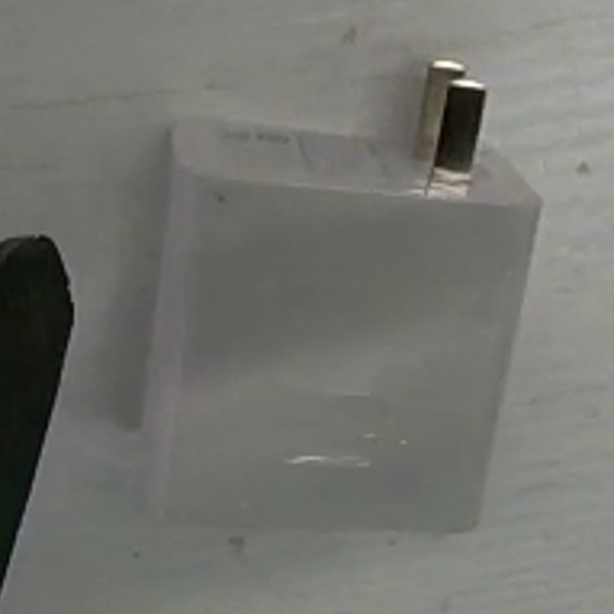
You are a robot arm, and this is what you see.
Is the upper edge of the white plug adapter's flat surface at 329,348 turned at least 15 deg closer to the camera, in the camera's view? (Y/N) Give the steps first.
Normal (right, down, forward): x=0.17, y=0.44, z=-0.88
Result: Y
